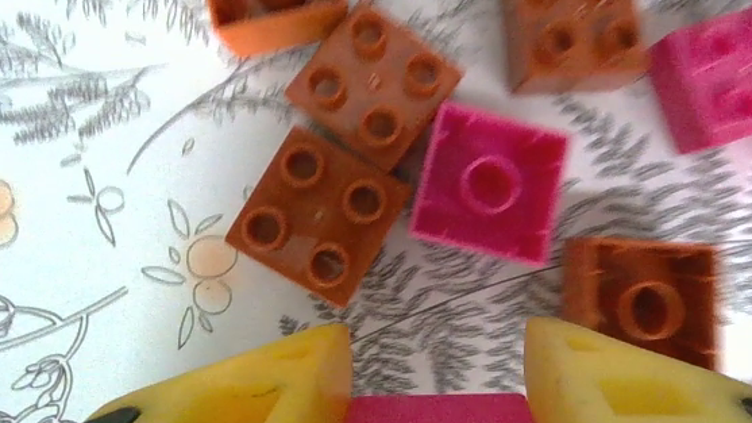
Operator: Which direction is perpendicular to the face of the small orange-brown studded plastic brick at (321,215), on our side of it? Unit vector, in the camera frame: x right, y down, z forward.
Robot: (0.01, -0.02, -1.00)
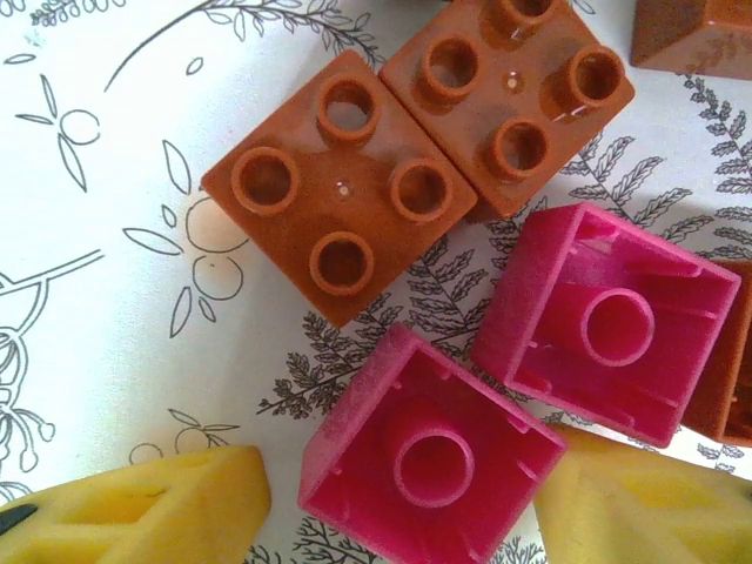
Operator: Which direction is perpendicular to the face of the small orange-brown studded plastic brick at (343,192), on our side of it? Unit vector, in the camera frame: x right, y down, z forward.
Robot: (0.08, 0.04, -1.00)
